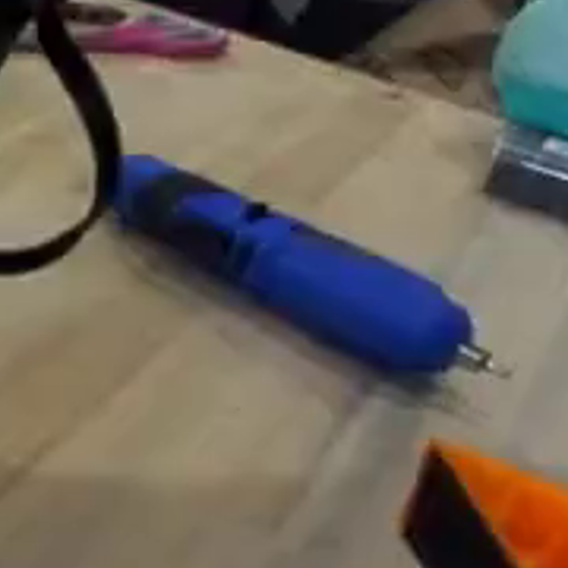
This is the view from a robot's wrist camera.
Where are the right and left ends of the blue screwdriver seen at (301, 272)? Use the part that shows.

(505, 375) and (114, 178)

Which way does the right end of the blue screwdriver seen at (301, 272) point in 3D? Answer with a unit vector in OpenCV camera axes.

x=0.82, y=0.46, z=-0.35

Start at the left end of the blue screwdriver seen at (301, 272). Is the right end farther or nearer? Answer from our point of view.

nearer

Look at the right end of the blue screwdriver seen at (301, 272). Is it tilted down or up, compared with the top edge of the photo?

down

